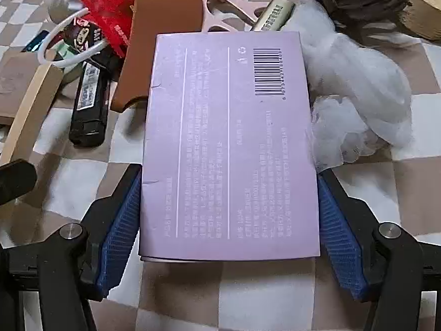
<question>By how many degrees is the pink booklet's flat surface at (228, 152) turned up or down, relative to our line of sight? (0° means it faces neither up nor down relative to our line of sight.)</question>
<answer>Up by 15°.</answer>
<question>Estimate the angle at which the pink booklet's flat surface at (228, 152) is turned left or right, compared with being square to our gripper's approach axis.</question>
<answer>Left by 4°.</answer>
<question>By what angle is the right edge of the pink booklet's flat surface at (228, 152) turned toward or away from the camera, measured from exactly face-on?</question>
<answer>Toward the camera by 3°.</answer>
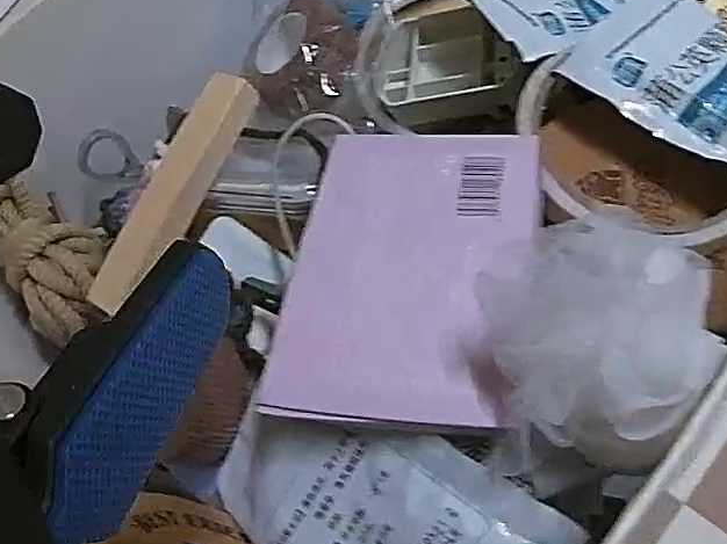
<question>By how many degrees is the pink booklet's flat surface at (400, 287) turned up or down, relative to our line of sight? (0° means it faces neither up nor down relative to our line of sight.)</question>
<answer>Up by 33°.</answer>
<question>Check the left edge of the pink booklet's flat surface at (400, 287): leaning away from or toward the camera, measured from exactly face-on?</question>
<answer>Away from the camera.</answer>
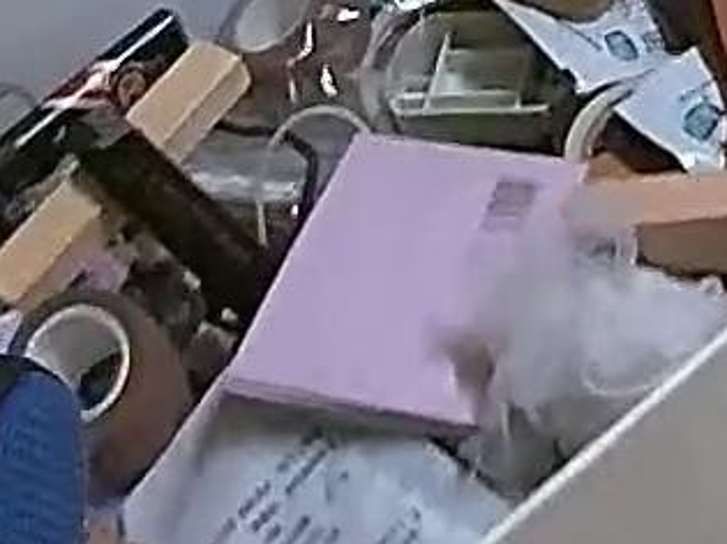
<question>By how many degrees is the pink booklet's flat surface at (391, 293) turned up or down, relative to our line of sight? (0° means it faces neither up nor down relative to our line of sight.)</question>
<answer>Up by 47°.</answer>
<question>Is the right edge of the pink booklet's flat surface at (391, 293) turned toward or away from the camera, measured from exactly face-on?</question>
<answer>Toward the camera.</answer>
